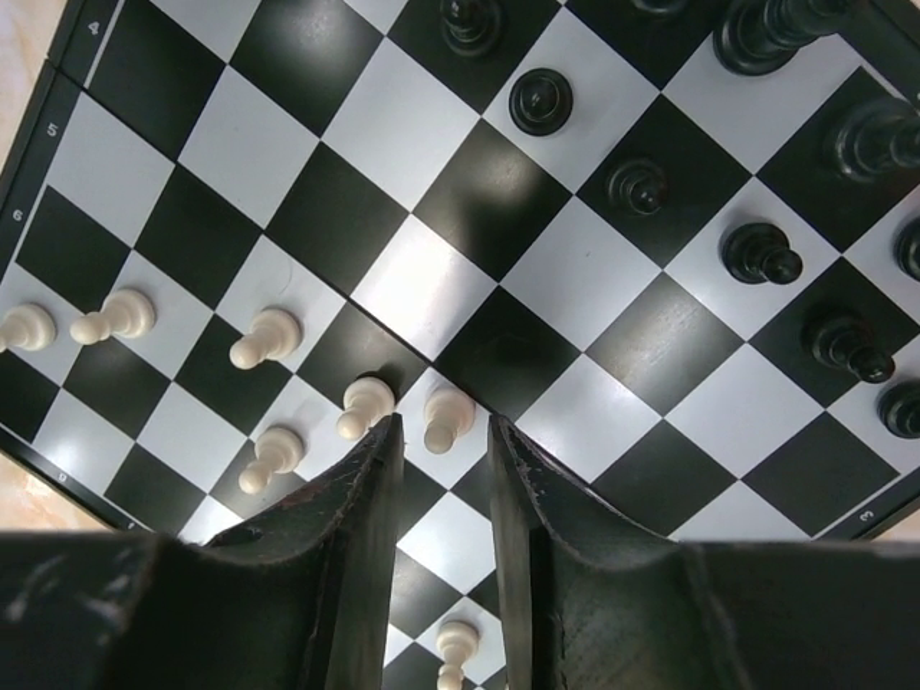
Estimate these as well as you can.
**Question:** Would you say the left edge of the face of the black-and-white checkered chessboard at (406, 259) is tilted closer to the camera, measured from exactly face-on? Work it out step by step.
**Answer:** Normal (right, down, forward): [-0.15, 0.34, -0.93]
Result: Nope

